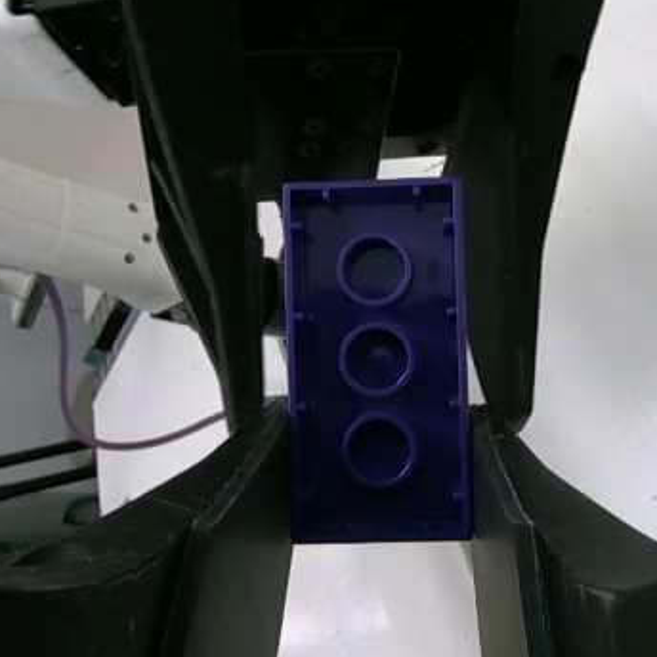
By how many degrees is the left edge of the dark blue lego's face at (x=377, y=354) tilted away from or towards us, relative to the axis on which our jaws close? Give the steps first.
Normal (right, down, forward): (-0.14, -0.07, -0.99)
Line between the fingertips: (0.99, 0.00, -0.12)
Result: away from us by 1°
